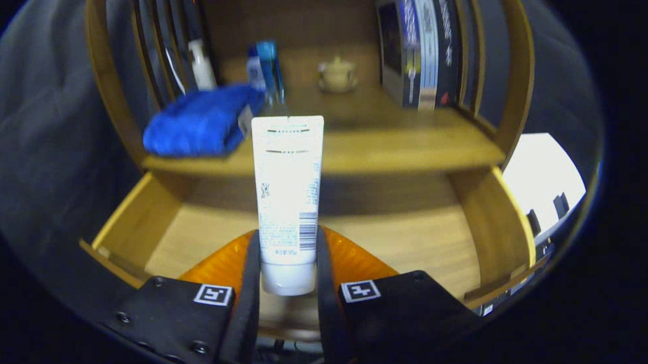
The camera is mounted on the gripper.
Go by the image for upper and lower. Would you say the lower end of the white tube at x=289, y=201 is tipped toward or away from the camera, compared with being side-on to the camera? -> away
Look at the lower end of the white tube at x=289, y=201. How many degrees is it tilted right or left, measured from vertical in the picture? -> 0 degrees
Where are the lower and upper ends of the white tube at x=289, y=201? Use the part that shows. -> x=289, y=296 and x=288, y=104
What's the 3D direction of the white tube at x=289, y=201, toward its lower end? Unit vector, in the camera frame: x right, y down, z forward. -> (-0.01, 0.98, 0.21)
